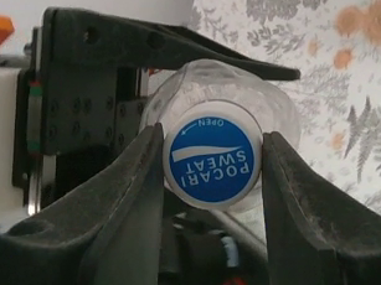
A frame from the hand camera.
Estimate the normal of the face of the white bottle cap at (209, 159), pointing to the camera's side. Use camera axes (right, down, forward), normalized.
[-0.10, 0.17, -0.98]
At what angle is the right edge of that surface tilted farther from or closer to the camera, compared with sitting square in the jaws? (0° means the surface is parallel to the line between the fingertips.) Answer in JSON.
{"direction": "closer", "degrees": 2}
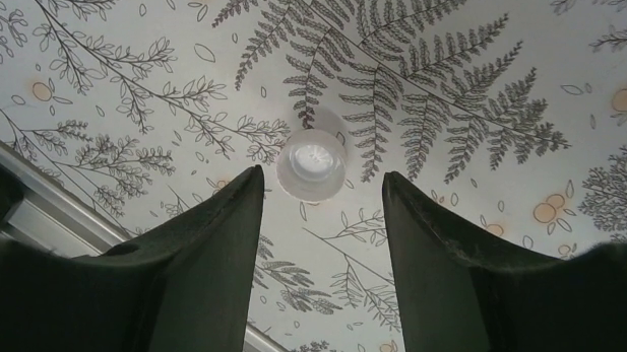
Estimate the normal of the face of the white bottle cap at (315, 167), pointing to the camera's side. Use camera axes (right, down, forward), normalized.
[-0.02, 0.43, -0.90]
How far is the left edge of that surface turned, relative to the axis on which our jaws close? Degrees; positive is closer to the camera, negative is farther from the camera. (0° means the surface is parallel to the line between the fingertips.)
1
